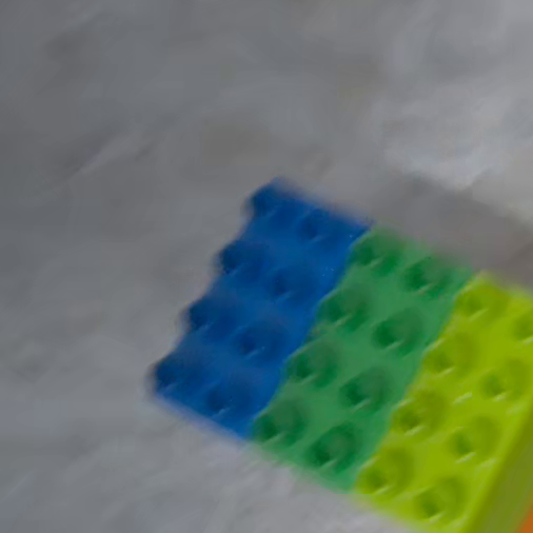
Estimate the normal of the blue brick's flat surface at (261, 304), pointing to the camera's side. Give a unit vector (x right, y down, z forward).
[-0.71, -0.38, -0.60]
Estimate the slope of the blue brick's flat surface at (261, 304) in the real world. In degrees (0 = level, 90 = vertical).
2 degrees
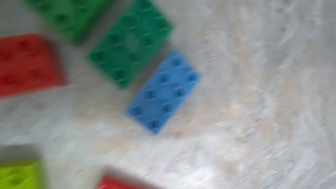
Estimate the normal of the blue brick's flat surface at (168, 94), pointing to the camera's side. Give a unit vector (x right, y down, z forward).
[0.20, -0.03, -0.98]
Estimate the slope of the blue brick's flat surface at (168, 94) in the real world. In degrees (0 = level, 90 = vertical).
6 degrees
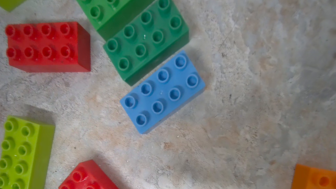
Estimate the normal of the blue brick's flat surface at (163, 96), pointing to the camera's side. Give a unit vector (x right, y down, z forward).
[-0.15, -0.22, -0.96]
